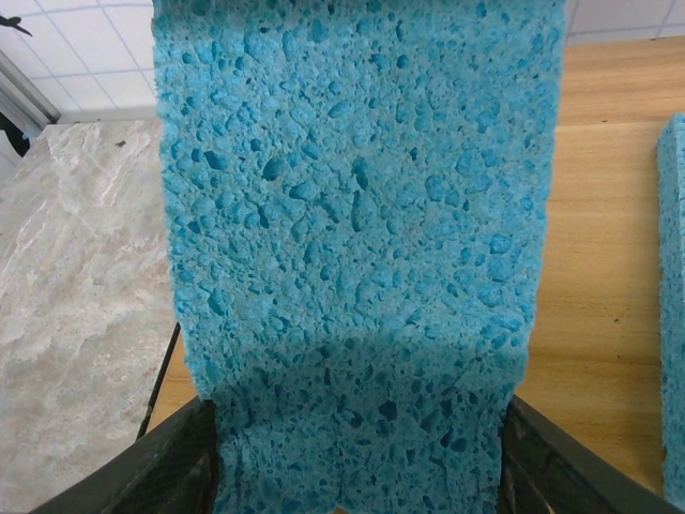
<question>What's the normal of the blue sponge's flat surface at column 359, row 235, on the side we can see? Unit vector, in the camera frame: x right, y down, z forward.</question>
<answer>(-0.06, 0.18, -0.98)</answer>
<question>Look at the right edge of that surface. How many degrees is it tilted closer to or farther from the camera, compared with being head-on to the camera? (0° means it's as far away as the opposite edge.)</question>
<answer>1 degree closer to the camera.</answer>
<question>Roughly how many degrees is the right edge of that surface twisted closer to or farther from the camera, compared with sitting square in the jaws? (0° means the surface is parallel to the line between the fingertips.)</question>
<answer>2 degrees closer to the camera.</answer>
